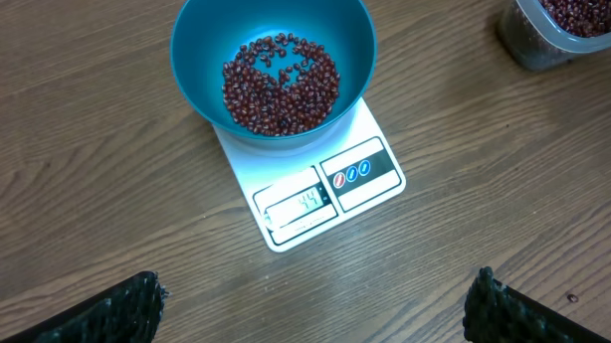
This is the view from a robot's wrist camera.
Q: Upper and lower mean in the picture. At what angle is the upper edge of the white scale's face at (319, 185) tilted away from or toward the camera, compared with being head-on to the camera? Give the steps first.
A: Normal (right, down, forward): x=0.04, y=-0.16, z=-0.99
Result: 7 degrees away from the camera.
